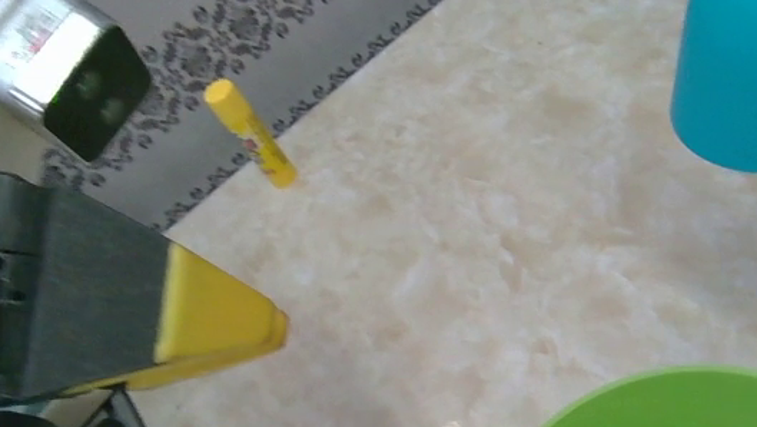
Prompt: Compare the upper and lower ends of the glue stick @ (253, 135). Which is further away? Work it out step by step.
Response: Ends: lower (290, 183); upper (212, 82)
Axis, upper to lower (right, down, forward): x=0.37, y=0.59, z=0.72
Result: Lower

